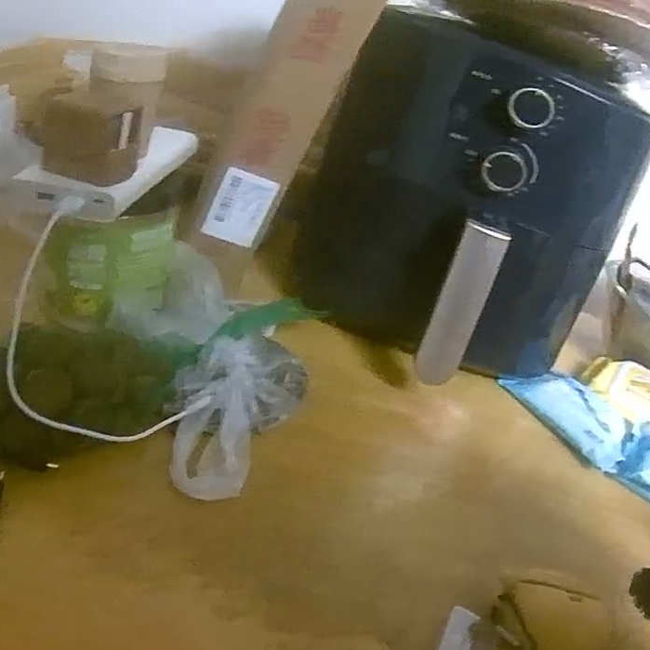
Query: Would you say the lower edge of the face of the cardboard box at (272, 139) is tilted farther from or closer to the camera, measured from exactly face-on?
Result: Farther.
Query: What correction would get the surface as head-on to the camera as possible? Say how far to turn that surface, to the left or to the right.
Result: 0°.
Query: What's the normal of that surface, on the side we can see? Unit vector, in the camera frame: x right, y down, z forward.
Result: x=0.06, y=0.48, z=-0.88
